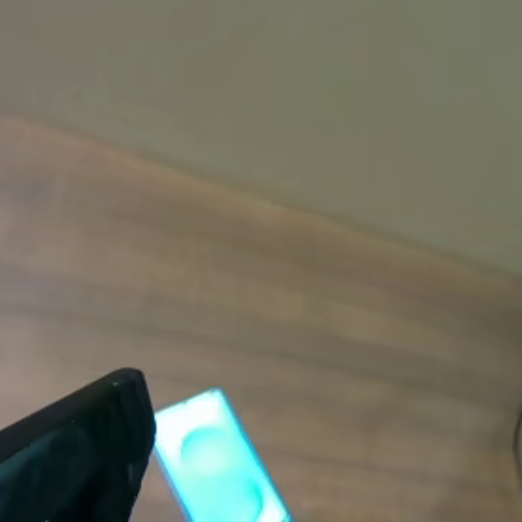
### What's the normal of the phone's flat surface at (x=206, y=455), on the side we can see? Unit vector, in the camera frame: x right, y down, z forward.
[0.28, -0.61, -0.74]

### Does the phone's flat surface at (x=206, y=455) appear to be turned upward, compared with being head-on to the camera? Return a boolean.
true

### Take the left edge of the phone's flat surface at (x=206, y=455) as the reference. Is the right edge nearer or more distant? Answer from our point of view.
more distant

